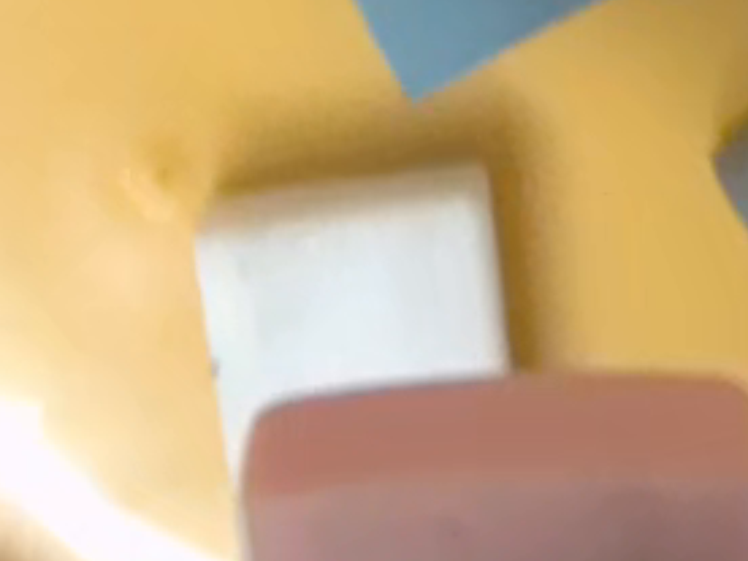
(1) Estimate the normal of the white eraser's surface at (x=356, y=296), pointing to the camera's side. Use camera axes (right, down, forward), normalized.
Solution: (-0.10, 0.34, -0.93)
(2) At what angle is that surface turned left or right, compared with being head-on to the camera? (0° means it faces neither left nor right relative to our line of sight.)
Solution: Left by 6°.
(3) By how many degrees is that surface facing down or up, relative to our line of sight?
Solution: Down by 21°.
